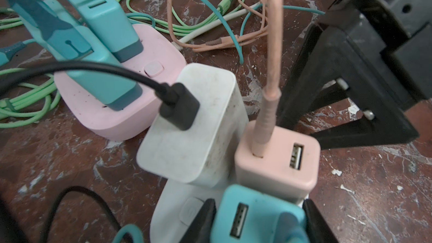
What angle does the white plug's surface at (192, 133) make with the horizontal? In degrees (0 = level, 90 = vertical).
4 degrees
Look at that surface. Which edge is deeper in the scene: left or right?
left
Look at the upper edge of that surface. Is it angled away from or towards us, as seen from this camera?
away
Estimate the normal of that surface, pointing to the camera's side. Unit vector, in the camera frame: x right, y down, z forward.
x=-0.21, y=-0.36, z=-0.91
